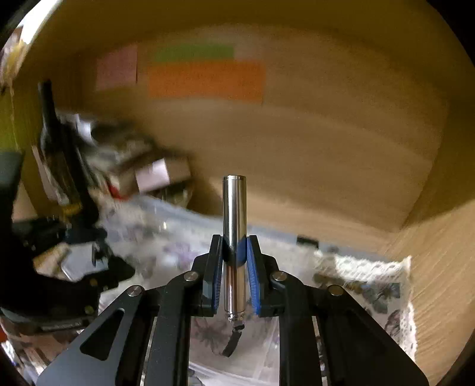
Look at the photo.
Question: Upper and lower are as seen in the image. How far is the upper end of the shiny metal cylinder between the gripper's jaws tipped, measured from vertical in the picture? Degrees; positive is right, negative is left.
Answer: 0

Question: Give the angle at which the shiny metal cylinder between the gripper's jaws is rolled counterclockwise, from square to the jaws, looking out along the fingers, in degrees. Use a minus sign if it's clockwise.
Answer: 0

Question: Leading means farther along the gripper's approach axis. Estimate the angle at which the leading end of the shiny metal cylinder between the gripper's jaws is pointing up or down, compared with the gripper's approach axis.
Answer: 73 deg up

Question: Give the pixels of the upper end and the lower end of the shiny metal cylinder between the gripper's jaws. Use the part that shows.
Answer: <235, 175> and <235, 322>

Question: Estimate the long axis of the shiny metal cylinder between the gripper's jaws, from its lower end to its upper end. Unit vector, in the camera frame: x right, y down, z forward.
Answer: x=0.00, y=-1.00, z=0.06

